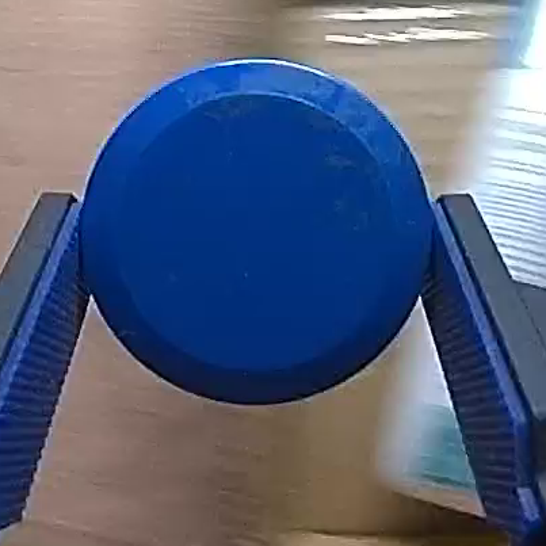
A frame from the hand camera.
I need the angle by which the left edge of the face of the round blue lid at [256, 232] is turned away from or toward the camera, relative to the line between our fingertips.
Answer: 3 deg away
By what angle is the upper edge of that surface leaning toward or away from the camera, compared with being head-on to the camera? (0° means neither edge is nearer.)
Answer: 0 deg
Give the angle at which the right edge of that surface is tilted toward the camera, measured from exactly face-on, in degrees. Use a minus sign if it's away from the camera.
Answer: 3
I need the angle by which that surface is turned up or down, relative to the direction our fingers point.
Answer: 31 deg up
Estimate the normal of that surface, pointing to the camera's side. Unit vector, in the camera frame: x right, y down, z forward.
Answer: [-0.03, 0.05, -1.00]
